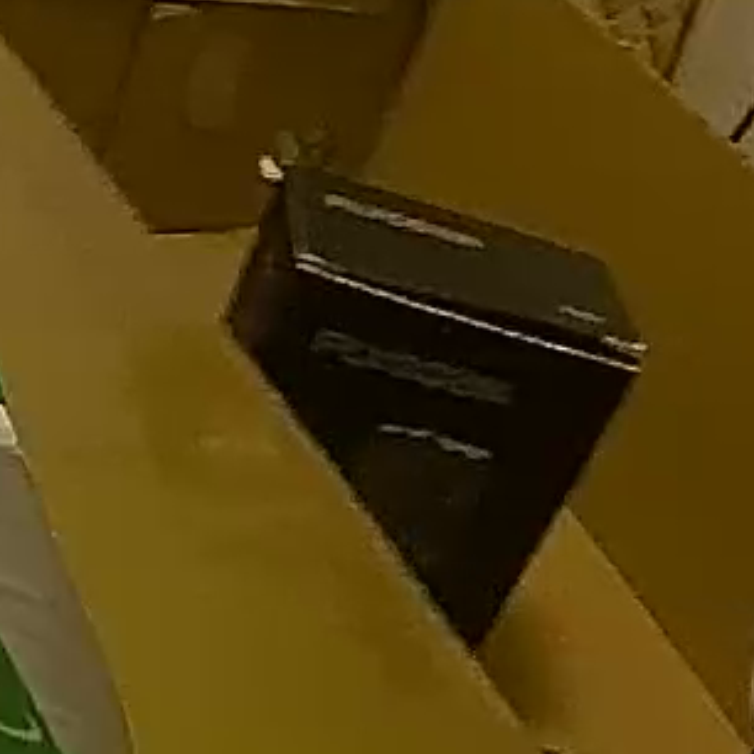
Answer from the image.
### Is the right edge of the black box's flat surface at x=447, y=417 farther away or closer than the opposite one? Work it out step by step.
Normal (right, down, forward): x=0.10, y=0.58, z=-0.81
Result: farther away

